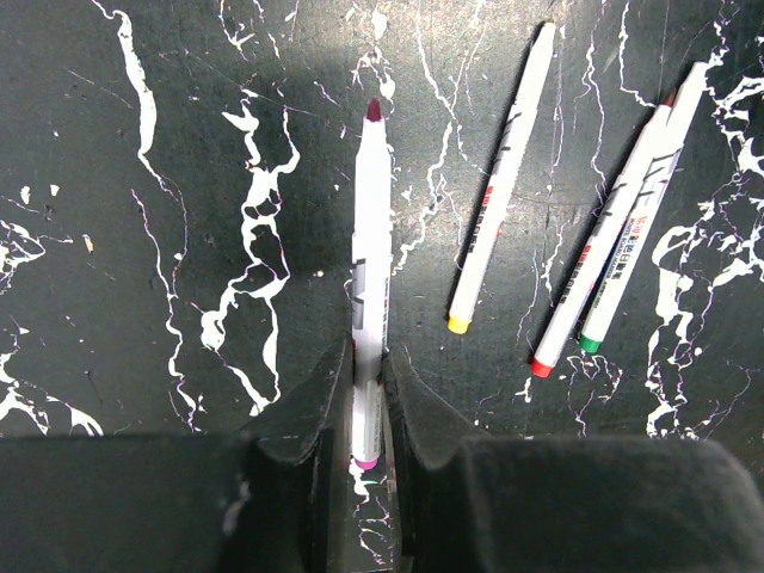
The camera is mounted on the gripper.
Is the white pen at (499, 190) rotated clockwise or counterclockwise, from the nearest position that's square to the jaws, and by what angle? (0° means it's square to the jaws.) 14 degrees clockwise
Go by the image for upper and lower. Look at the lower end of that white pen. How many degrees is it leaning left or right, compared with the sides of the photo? 17 degrees left
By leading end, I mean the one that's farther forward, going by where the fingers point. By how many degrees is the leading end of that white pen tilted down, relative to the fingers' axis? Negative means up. -62
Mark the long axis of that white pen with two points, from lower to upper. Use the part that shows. (454, 332) and (550, 23)
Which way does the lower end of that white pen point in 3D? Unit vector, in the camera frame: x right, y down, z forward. [-0.22, 0.91, 0.35]
